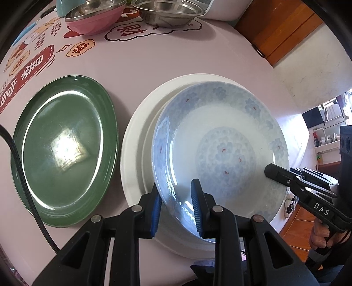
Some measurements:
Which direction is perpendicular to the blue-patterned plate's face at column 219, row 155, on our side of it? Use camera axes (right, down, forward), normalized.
(0.19, -0.22, -0.96)

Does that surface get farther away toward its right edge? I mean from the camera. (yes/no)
yes

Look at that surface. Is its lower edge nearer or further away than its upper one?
nearer

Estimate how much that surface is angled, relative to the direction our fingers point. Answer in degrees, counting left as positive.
-11

